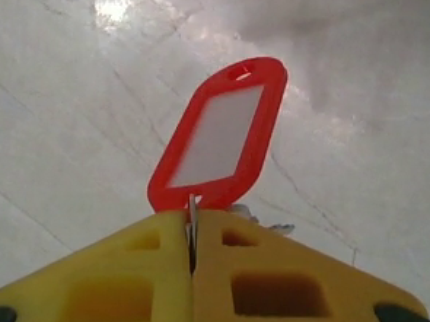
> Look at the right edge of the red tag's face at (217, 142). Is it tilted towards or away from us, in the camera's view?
Towards.
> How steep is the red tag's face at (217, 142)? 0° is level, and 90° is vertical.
82 deg.
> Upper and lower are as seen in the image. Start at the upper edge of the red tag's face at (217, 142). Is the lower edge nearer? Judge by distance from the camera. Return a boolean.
True
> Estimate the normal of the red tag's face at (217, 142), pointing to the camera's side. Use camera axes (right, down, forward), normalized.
[-0.39, -0.75, -0.54]
